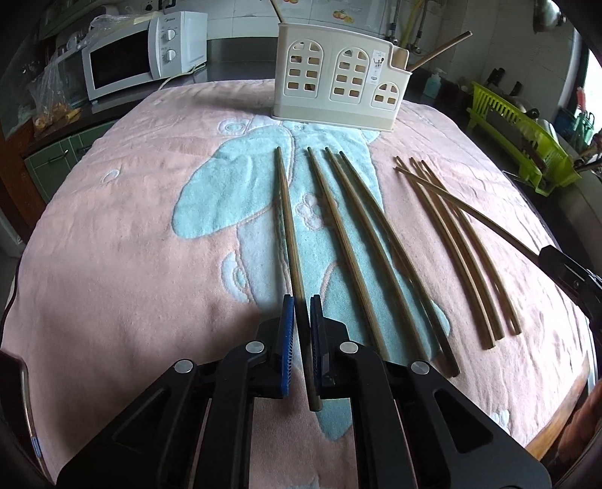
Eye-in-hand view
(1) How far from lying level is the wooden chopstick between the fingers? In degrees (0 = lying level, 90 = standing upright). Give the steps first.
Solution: Ends: lower (x=316, y=411); upper (x=279, y=146)
Axis, upper to lower (right, down, forward): x=0.13, y=0.80, z=-0.59
Up: x=0.12, y=-0.60, z=-0.79
Result: 0 deg
